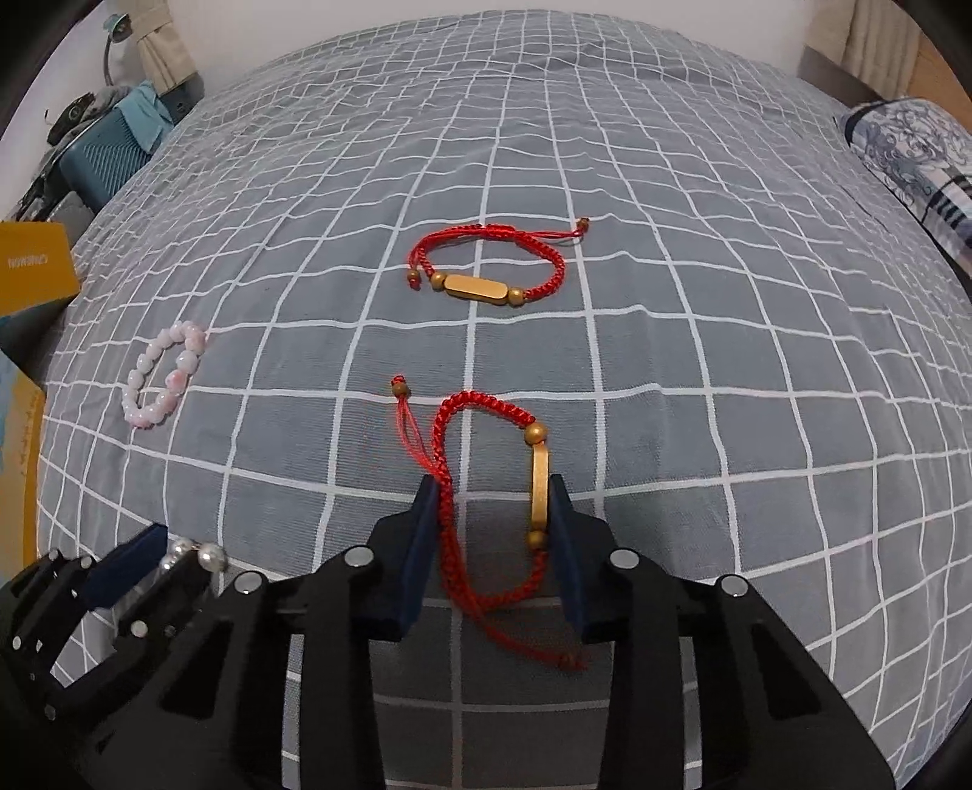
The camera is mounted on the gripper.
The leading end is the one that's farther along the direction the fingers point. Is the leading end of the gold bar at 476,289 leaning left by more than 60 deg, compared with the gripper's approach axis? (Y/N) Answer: Y
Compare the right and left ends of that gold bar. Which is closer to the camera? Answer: Right
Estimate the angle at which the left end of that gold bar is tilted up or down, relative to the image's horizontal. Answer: Up by 12 deg
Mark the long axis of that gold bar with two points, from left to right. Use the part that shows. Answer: 444,282 and 508,296
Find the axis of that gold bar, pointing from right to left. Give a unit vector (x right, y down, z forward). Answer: x=-0.93, y=-0.28, z=0.25
